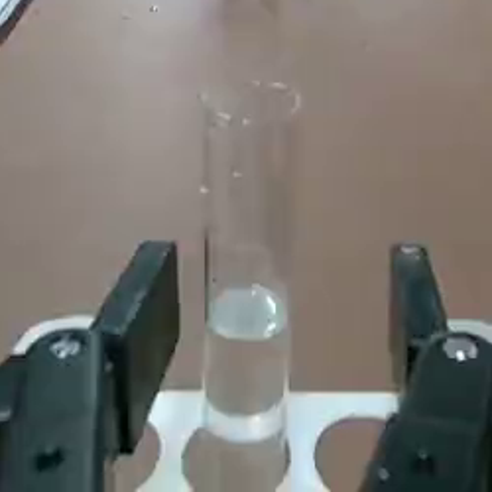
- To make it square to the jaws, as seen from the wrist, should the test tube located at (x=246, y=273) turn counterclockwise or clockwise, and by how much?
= Turn it 3 degrees counterclockwise
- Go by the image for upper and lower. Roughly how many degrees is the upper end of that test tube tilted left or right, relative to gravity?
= 0 degrees
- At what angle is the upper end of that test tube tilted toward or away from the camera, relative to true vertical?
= 0 degrees
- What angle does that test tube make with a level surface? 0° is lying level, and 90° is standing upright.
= 90 degrees
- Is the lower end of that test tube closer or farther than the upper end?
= Farther
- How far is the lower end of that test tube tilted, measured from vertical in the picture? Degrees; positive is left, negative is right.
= 0
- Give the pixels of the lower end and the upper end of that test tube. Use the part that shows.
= (x=247, y=491) and (x=245, y=83)
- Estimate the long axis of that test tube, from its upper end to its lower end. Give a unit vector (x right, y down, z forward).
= [0.02, 0.80, 0.60]
